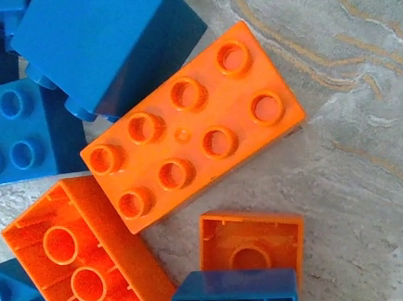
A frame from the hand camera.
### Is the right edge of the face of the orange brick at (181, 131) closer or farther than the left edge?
Closer.

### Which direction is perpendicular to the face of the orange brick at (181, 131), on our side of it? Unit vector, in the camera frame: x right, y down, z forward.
[-0.29, 0.03, -0.96]

